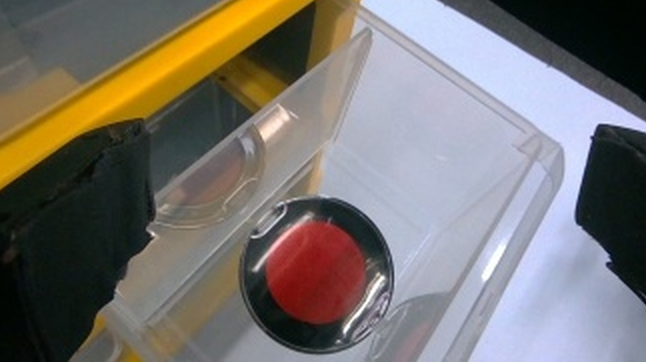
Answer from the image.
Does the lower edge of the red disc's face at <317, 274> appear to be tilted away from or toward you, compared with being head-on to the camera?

toward

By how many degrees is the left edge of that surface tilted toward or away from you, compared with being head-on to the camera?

toward by 3 degrees

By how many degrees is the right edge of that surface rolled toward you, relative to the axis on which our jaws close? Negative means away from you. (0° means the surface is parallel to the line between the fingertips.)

-4

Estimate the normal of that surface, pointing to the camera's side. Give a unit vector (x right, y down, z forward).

[0.07, -0.45, -0.89]

